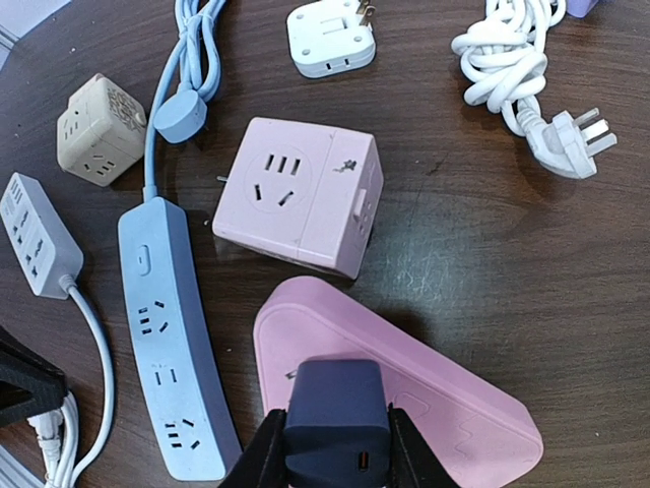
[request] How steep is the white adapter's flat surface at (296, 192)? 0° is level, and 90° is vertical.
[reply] 0 degrees
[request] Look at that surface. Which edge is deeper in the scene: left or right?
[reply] Left
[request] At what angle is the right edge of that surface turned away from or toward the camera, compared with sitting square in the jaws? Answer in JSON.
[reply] {"direction": "toward", "degrees": 12}
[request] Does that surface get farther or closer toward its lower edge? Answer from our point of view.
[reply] Closer
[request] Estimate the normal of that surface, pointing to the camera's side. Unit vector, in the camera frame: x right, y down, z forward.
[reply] [-0.24, -0.19, -0.95]
